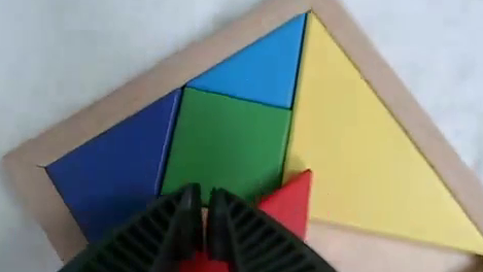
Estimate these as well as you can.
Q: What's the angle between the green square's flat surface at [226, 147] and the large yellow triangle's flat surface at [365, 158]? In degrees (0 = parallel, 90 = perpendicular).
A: 1 degree
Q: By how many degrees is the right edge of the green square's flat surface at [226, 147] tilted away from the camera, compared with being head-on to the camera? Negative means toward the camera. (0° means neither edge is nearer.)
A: 5
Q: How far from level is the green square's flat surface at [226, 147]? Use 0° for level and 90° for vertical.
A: 2 degrees
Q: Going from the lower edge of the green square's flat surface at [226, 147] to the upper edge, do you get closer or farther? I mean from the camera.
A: farther
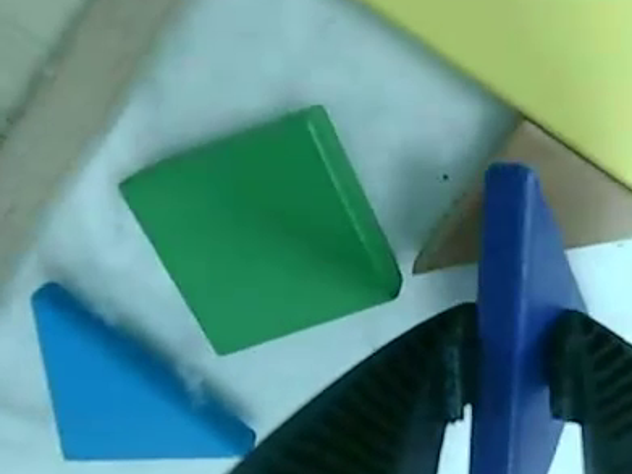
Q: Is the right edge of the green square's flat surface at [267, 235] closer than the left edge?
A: yes
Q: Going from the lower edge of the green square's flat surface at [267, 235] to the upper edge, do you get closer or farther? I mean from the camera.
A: closer
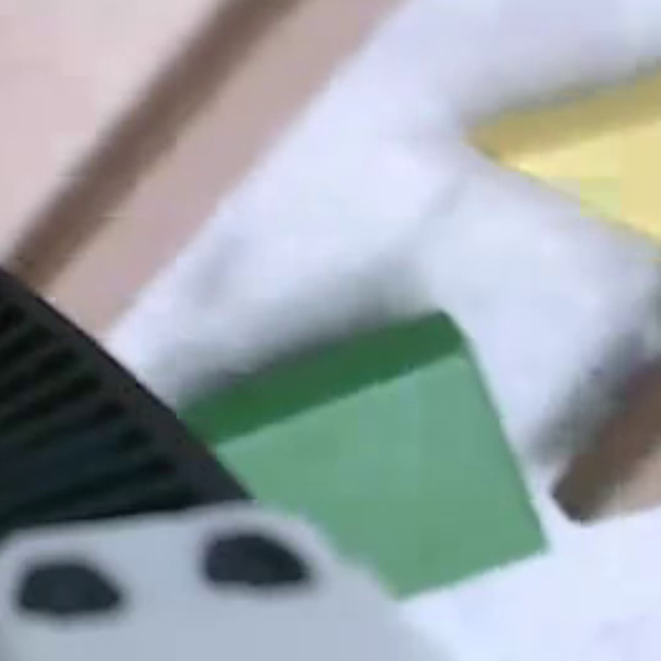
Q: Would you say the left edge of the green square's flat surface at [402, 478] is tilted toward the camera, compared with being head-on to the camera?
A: yes
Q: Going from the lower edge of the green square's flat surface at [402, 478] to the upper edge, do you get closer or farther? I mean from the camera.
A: closer
